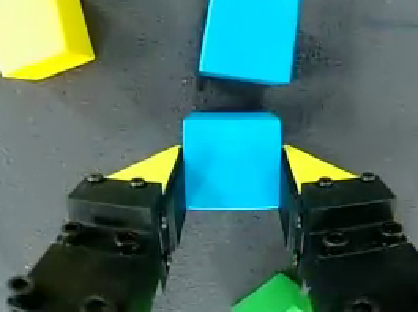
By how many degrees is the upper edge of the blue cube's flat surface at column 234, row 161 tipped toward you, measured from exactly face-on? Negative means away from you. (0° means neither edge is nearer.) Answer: 8
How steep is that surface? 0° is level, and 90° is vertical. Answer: 4 degrees
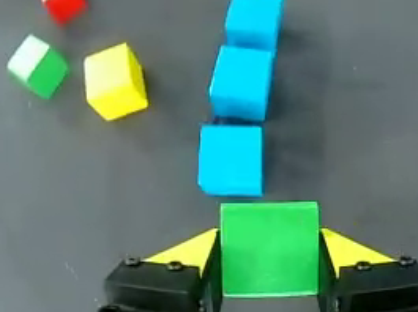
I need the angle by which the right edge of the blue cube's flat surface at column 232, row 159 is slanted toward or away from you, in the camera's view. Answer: 6 degrees toward
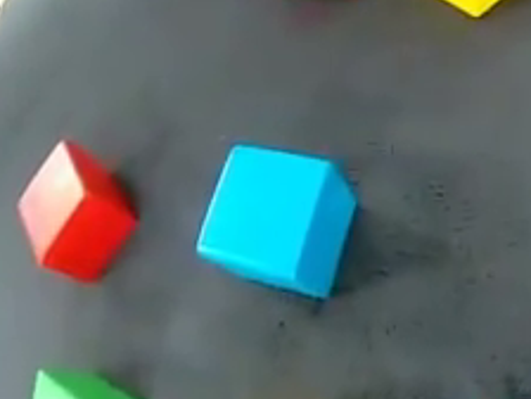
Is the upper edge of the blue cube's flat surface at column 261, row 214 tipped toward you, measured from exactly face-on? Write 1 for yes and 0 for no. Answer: 0
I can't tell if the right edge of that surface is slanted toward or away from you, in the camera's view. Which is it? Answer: toward
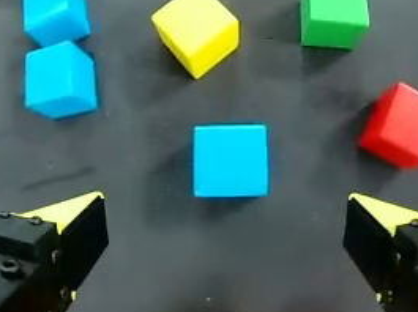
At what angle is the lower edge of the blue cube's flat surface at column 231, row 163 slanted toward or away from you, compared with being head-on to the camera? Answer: 5 degrees toward
